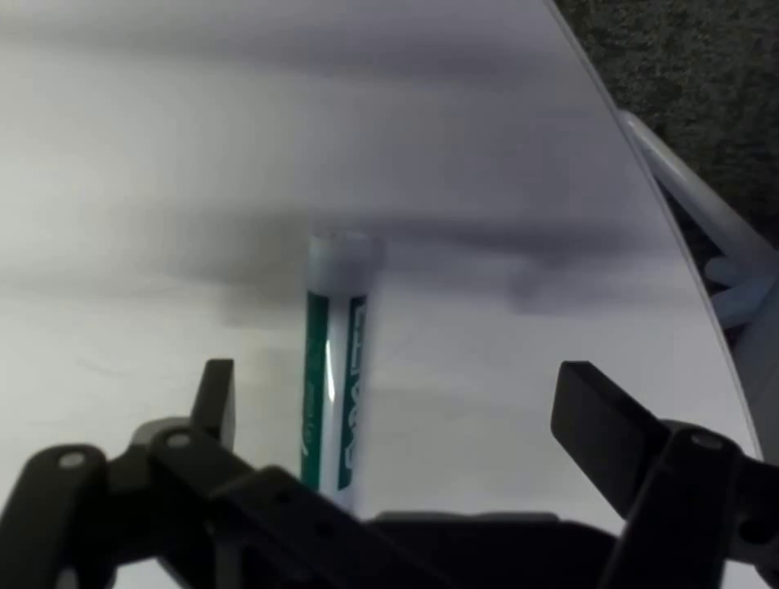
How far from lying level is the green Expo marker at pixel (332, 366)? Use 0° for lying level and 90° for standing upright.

4°

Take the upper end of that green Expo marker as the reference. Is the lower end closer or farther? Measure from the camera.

farther

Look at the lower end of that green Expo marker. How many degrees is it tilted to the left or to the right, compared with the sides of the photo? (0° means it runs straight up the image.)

to the left by 3°

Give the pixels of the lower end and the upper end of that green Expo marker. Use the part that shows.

(324, 507) and (340, 231)

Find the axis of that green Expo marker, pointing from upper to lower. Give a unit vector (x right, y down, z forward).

[-0.07, 0.97, 0.23]

